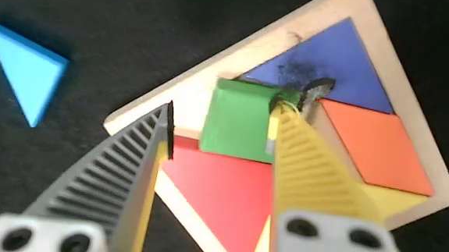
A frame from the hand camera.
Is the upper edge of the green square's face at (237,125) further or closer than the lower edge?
closer
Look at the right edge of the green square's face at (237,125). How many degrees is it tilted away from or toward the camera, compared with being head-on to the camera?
7 degrees away
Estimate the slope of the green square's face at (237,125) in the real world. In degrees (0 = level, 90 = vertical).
2 degrees
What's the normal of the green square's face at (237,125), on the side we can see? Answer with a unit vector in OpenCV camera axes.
(0.07, 0.55, -0.83)
